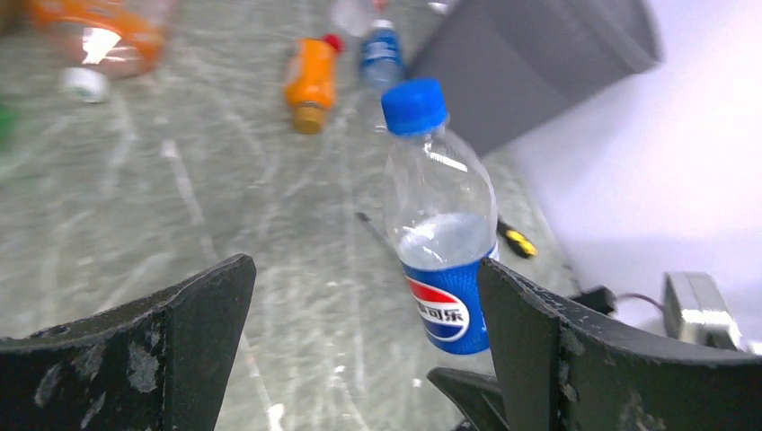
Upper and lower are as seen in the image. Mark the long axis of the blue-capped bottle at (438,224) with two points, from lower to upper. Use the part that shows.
(461,373) and (414,79)
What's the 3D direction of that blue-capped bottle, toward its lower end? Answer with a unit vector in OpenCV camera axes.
[0.20, 0.89, 0.41]
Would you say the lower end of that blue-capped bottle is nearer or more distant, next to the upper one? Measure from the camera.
more distant
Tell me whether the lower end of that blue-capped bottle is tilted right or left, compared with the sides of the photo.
right
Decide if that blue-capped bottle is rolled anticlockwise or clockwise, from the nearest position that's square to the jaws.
anticlockwise
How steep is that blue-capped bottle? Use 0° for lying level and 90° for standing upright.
31 deg
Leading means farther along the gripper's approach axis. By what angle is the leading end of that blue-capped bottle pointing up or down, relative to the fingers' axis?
64 deg up
